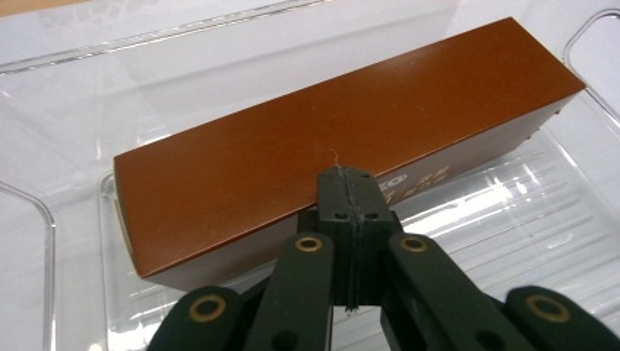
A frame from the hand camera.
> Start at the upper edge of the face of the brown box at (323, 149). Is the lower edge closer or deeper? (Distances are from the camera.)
Closer.
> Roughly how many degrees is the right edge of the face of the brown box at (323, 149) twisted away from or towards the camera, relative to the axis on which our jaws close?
Towards the camera by 1°.
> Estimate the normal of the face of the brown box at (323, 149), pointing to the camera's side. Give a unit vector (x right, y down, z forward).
[-0.01, -0.44, -0.90]
